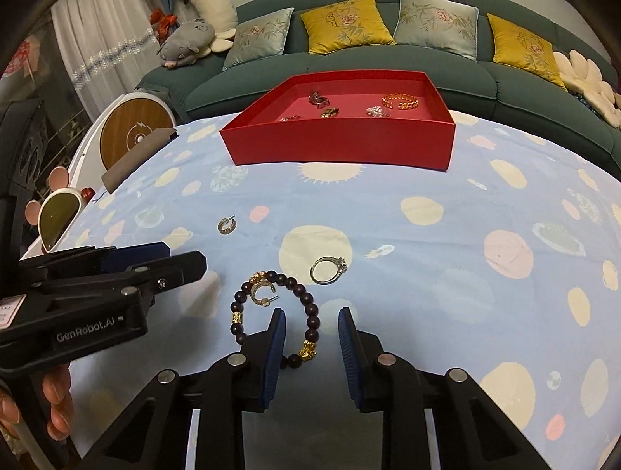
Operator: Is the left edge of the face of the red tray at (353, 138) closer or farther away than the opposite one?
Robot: Farther away
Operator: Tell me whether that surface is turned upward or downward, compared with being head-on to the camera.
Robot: Down
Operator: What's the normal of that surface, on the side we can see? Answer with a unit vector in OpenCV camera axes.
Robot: (-0.28, 0.78, -0.56)
